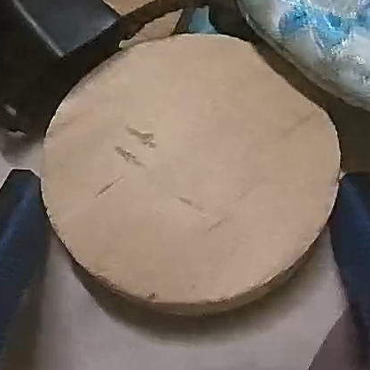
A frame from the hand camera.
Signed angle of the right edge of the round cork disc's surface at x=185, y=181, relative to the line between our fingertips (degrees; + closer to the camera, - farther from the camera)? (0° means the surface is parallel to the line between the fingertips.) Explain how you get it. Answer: Normal (right, down, forward): (-0.08, -0.31, -0.95)
Line between the fingertips: (1.00, 0.00, -0.01)
Result: 4
